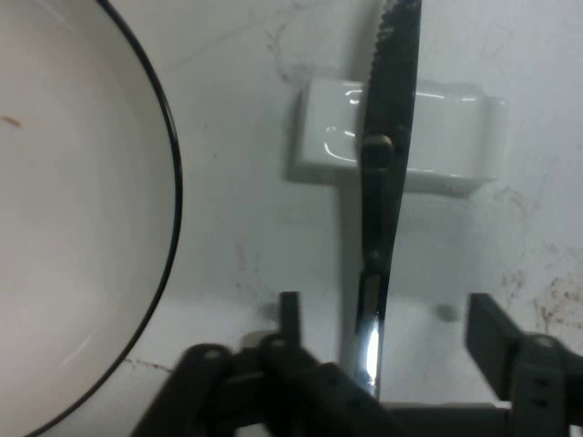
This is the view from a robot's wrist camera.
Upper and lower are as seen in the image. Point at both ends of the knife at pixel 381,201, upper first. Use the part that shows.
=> 400,0 and 365,395
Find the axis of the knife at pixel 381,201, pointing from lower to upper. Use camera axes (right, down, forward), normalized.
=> [0.05, -0.98, -0.21]
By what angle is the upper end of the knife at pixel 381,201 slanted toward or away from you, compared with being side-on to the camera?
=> 11 degrees toward
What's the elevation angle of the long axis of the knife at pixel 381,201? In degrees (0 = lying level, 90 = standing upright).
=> 11 degrees
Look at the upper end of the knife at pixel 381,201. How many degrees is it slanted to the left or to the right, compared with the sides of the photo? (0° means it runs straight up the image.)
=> 5 degrees right
